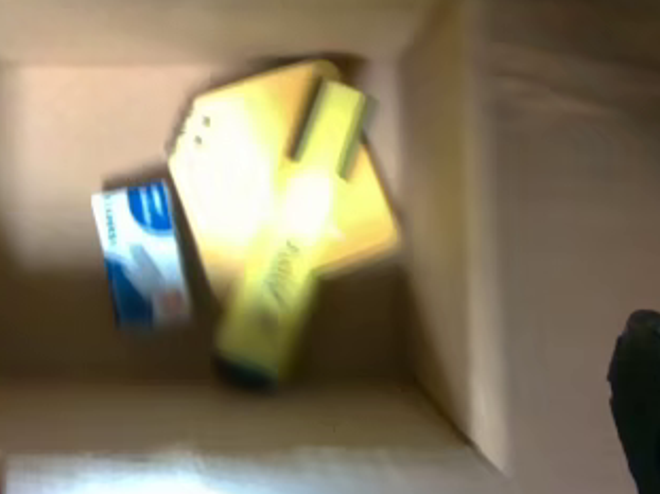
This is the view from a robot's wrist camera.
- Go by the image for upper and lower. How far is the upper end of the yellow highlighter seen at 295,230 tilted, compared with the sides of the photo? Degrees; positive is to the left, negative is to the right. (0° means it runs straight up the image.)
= -20
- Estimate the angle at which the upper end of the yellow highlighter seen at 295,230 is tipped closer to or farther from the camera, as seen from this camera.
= 4 degrees closer to the camera.
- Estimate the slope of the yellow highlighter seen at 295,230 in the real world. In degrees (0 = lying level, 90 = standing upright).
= 3 degrees.
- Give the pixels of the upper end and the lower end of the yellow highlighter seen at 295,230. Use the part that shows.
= 347,86 and 241,384
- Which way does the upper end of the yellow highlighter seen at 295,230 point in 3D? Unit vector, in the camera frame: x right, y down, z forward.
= [0.34, -0.94, -0.07]
